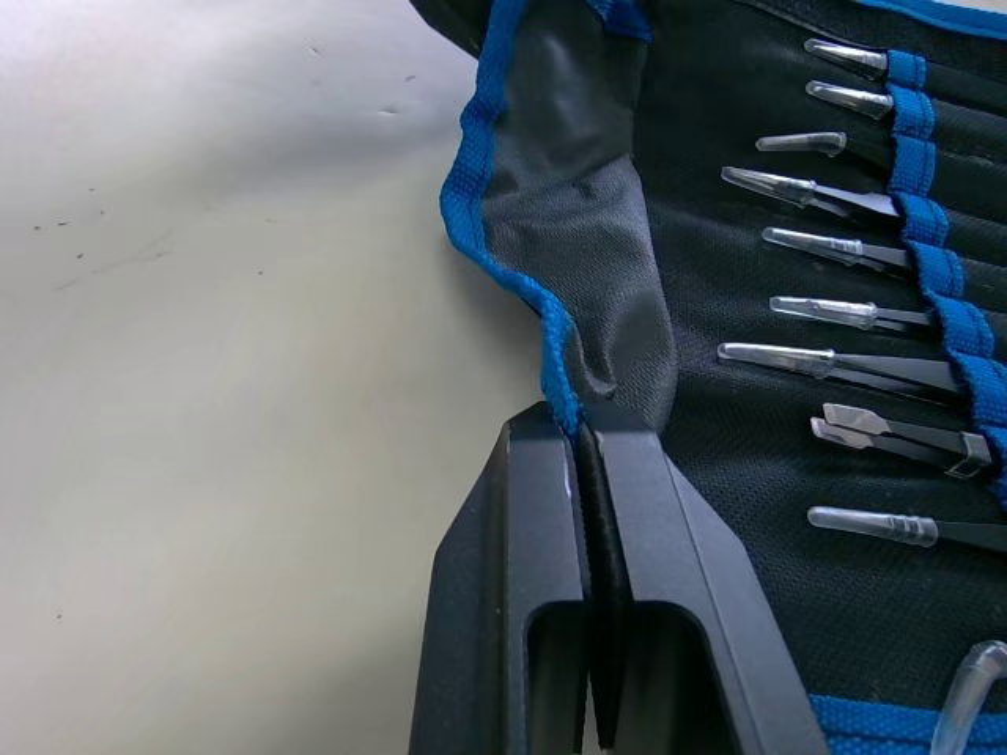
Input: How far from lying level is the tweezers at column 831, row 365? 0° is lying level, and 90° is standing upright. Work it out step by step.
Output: Ends: right column 964, row 385; left column 718, row 349
Axis, left to right (right, down, forward): (0.99, 0.14, 0.04)
Up: (0.13, -0.55, -0.82)
Result: 1°.
